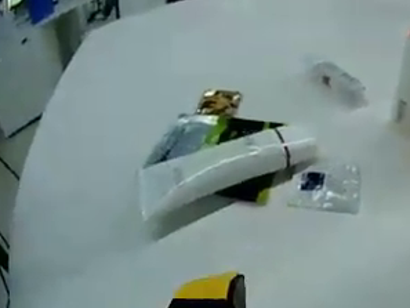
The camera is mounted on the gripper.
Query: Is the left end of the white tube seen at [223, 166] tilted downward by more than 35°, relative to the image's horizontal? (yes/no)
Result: no
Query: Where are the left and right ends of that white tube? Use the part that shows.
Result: [137, 199] and [313, 135]
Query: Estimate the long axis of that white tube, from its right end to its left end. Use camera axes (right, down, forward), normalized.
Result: x=-0.95, y=0.30, z=0.02
